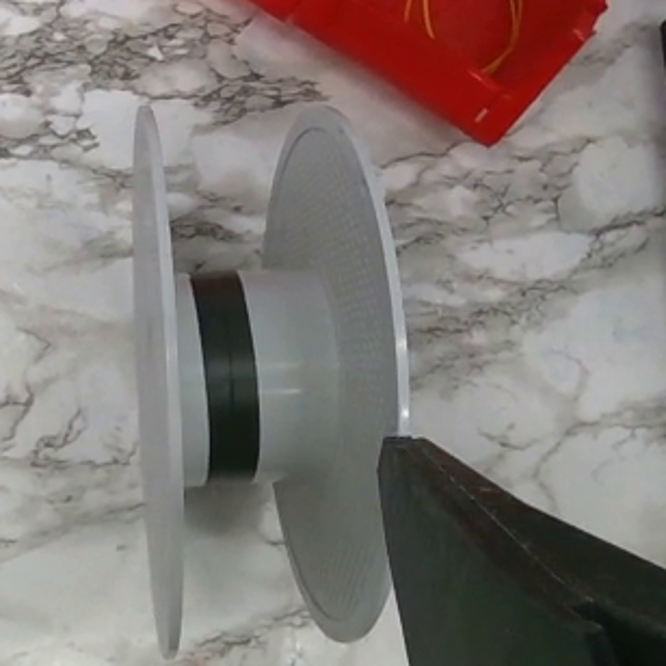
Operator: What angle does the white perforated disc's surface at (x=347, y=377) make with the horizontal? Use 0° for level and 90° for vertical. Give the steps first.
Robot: Normal (right, down, forward): [-0.96, 0.03, -0.28]
Up: [0.26, -0.10, -0.96]
Result: 89 deg
